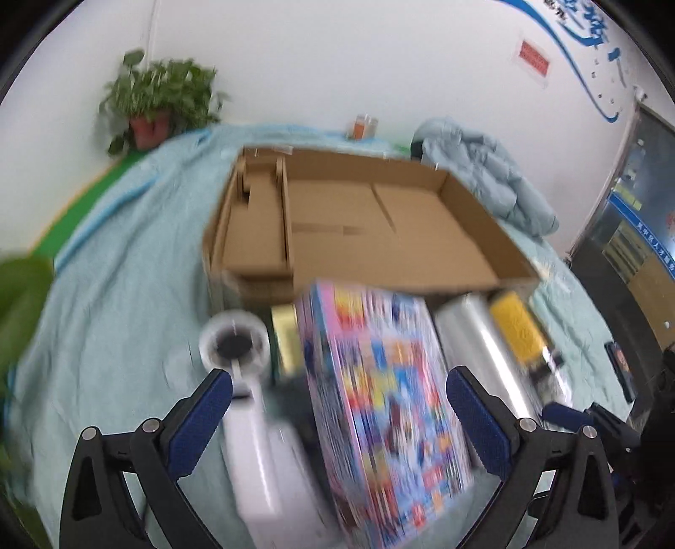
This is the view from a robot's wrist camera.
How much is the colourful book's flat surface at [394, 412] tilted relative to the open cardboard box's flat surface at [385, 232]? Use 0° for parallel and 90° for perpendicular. 17 degrees.
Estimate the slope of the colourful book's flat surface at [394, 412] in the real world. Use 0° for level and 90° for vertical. 17 degrees.
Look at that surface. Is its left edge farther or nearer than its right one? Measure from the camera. Nearer.
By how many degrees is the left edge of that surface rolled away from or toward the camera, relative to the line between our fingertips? 24 degrees toward.
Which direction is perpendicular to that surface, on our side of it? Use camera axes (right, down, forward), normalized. [0.41, -0.53, -0.74]
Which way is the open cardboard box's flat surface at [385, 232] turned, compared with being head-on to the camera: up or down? Up.
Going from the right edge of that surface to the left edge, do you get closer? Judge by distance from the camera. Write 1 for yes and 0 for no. 1
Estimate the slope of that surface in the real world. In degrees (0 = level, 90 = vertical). 0 degrees.
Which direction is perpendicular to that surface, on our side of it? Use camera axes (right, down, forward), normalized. [0.17, -0.68, -0.71]
